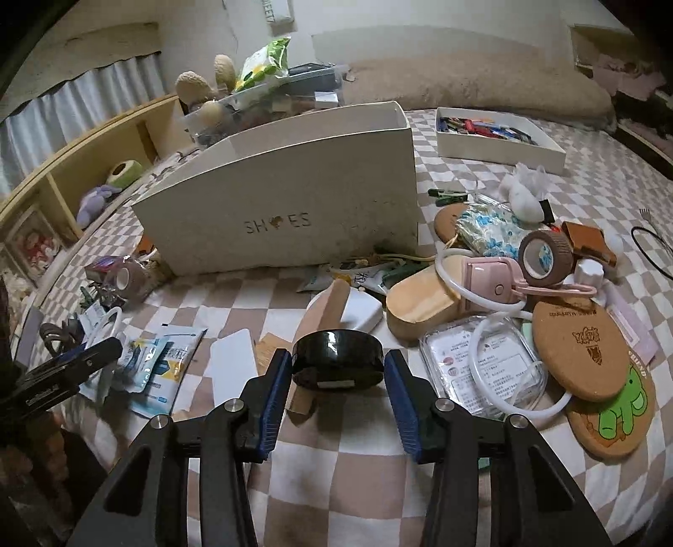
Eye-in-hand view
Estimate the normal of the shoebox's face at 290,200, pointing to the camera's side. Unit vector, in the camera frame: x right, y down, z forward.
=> (-0.15, 0.67, -0.72)
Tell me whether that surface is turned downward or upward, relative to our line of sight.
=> down
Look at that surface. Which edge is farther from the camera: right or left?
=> left
